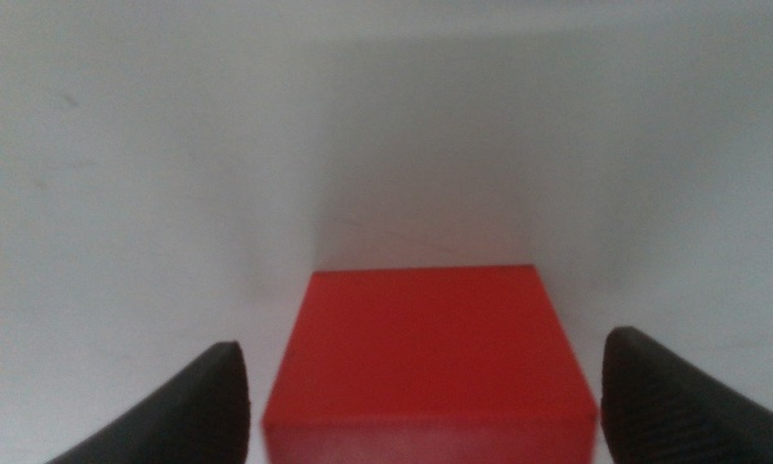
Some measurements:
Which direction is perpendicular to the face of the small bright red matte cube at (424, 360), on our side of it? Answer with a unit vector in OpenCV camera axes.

x=0.00, y=-0.89, z=-0.46

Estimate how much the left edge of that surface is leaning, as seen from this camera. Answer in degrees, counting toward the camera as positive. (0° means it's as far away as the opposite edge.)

3

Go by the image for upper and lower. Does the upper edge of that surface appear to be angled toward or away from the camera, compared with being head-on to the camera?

away

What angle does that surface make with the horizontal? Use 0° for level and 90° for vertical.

83 deg

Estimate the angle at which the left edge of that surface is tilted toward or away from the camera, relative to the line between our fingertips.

toward by 3 deg

